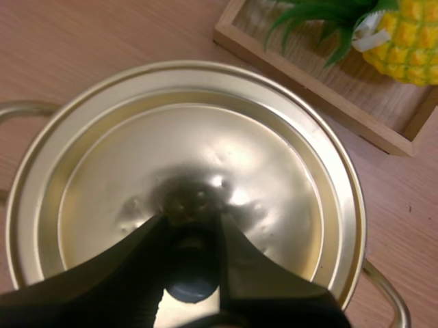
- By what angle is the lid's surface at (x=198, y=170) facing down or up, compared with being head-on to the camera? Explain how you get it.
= Normal (right, down, forward): x=0.03, y=0.10, z=-0.99
Result: 7 deg down
